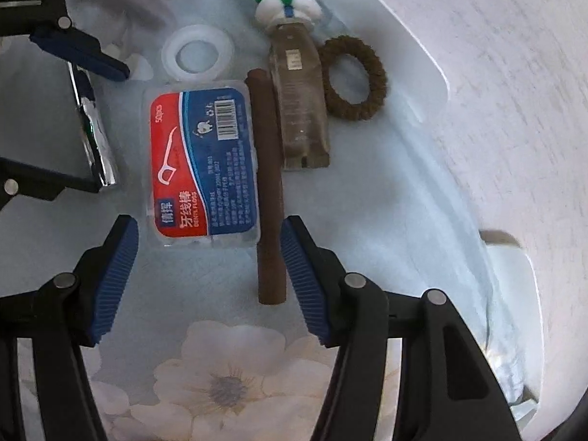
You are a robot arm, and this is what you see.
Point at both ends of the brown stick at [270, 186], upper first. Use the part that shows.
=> [263, 68] and [269, 305]
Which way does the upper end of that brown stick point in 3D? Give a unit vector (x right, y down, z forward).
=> x=-0.02, y=-0.99, z=-0.10
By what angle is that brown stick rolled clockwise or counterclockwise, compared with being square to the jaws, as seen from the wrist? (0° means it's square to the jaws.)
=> counterclockwise by 1°
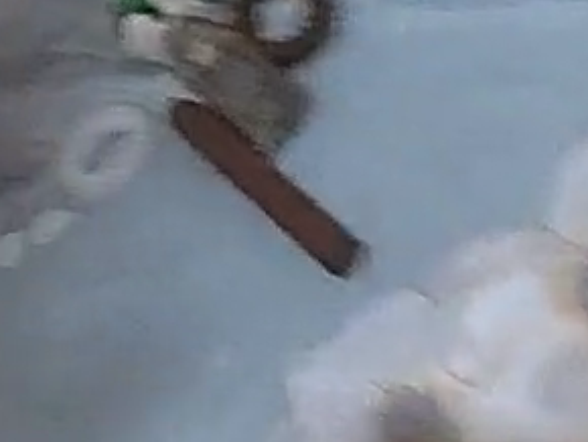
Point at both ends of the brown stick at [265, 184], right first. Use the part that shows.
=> [355, 267] and [176, 101]
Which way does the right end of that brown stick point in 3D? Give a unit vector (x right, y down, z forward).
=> x=0.54, y=0.49, z=-0.69
